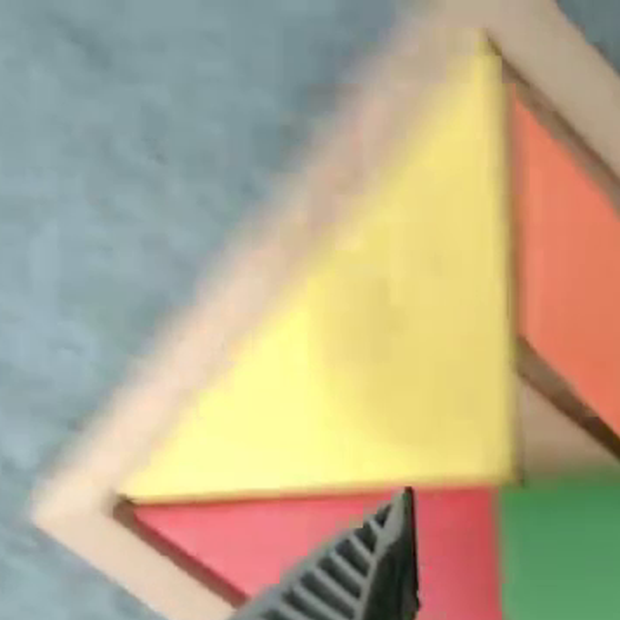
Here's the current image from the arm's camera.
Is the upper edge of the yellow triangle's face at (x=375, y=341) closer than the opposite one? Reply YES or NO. YES
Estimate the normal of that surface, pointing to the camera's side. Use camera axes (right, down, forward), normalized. x=-0.18, y=0.17, z=-0.97
